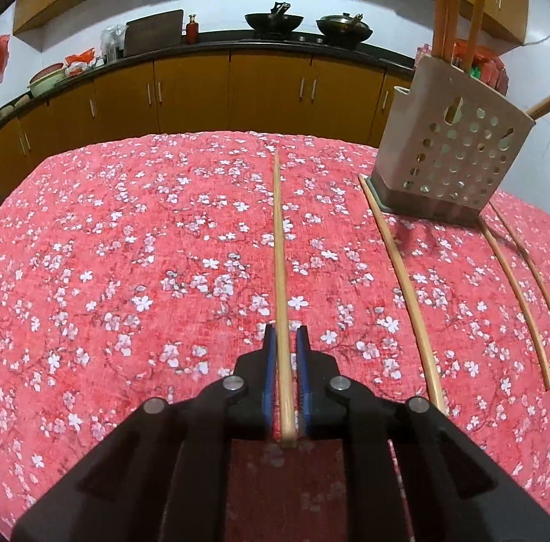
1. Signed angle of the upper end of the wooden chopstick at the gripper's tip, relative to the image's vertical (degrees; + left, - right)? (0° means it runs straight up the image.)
3
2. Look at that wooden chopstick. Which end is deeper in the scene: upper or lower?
The upper end.
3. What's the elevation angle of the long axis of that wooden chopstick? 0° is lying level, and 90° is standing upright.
3 degrees.
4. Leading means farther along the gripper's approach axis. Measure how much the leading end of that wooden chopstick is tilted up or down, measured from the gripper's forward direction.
Up by 34 degrees.
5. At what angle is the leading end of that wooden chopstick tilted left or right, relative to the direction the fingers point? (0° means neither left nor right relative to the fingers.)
Left by 3 degrees.
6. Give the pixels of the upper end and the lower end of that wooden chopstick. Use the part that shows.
275,149 and 288,445
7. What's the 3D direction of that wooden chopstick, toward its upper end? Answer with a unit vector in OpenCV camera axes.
(-0.02, -0.75, 0.66)
